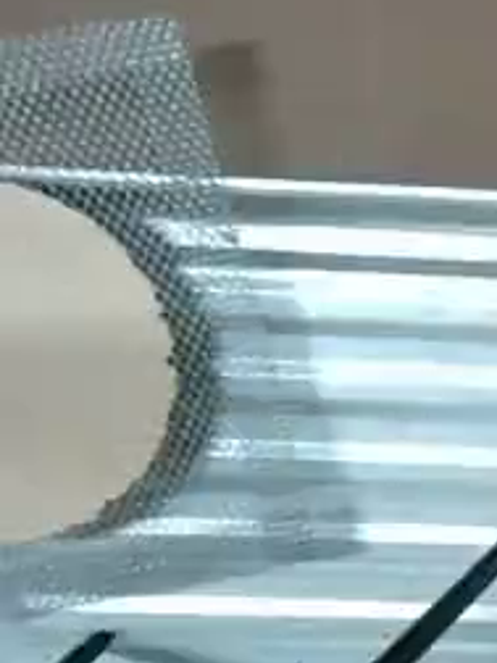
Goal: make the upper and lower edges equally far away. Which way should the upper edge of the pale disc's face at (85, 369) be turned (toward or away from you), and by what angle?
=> Turn it 4 degrees away from me
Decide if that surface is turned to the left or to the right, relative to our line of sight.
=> Left
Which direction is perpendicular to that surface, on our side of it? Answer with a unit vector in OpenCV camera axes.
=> [-0.42, 0.02, -0.91]
